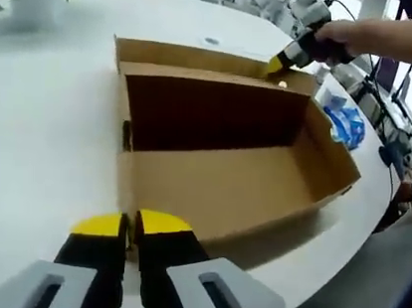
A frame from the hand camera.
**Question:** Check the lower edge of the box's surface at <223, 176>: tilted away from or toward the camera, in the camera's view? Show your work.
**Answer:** Normal (right, down, forward): [0.34, -0.60, -0.72]
Result: Toward the camera

